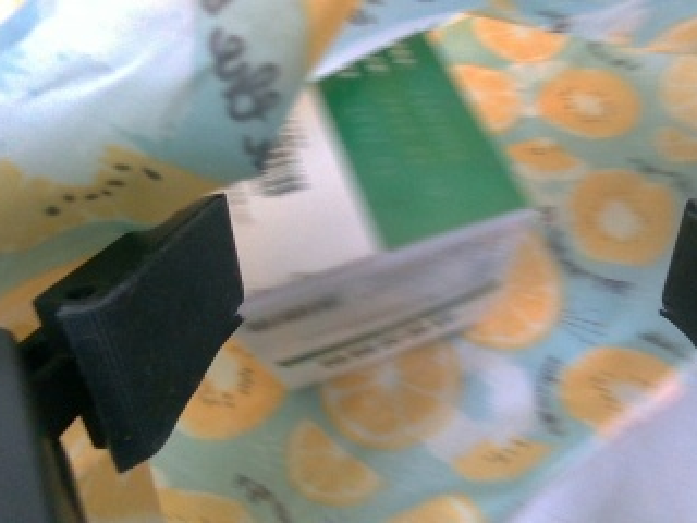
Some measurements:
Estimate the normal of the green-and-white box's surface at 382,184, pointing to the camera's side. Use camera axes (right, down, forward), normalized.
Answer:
(-0.08, -0.43, -0.90)
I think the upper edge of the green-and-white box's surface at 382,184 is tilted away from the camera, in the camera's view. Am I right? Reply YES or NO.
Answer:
YES
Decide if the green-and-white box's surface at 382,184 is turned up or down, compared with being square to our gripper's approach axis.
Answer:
Up
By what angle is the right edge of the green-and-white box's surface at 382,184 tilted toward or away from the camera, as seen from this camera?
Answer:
1 deg toward
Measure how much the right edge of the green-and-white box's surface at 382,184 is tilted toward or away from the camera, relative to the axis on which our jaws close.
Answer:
3 deg away
